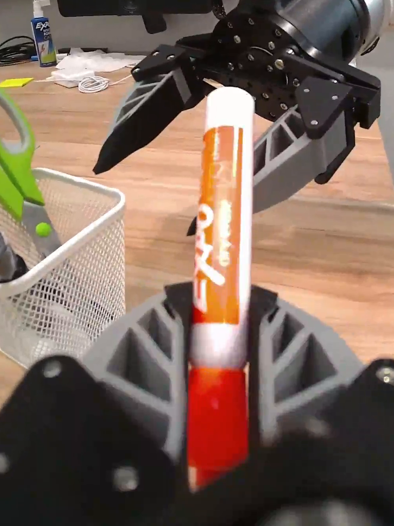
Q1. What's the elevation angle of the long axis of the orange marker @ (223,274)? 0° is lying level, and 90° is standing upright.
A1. 39°.

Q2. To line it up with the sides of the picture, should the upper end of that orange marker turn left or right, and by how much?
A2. Turn it 2° left.

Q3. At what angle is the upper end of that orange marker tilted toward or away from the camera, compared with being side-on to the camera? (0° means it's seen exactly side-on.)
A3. 10° away from the camera.

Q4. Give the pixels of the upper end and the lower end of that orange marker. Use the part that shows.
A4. (230,87) and (214,485)

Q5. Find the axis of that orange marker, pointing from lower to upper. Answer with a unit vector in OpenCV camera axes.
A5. (0.06, -0.99, 0.16)

